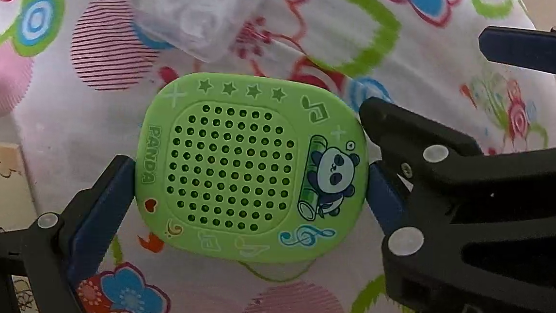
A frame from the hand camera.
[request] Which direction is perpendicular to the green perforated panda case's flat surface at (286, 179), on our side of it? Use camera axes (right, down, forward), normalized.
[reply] x=0.08, y=-0.04, z=-1.00
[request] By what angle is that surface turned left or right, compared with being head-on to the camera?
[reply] right by 6 degrees
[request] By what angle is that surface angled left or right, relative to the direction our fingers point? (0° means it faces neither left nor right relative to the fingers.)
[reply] left by 2 degrees
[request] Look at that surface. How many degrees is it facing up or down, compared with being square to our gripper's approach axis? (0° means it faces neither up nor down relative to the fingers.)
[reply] up by 33 degrees
